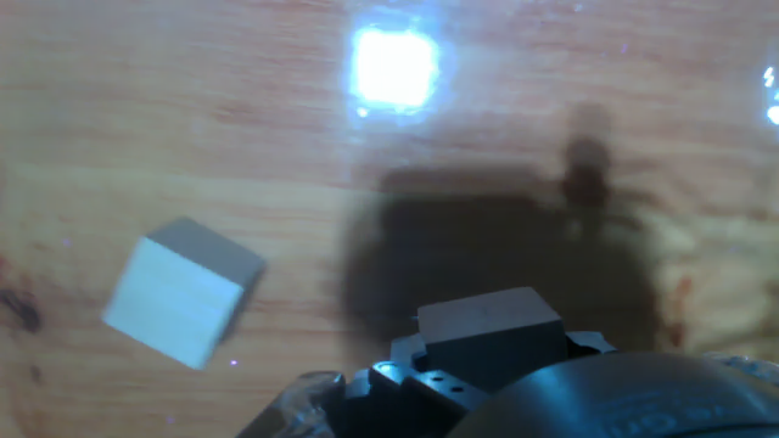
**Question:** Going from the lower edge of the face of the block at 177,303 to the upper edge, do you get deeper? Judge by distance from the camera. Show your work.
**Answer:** Normal (right, down, forward): [-0.01, 0.17, -0.98]
Result: No.

